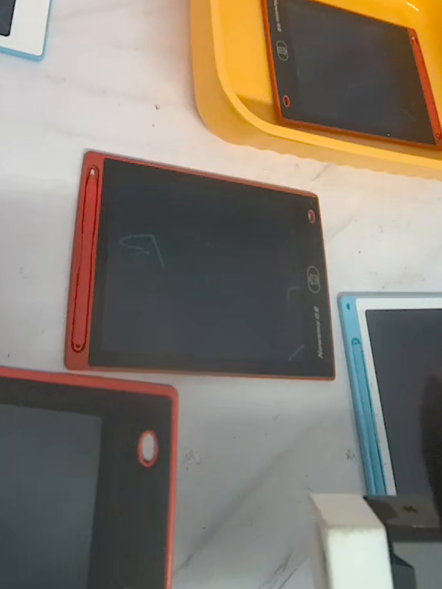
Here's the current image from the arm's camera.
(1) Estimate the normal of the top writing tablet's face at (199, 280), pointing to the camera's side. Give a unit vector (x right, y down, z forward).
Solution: x=0.49, y=-0.11, z=-0.86
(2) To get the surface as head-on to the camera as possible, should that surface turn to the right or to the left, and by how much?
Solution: Turn it 28° left.
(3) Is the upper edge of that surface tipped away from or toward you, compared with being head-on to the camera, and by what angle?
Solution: 8° away.
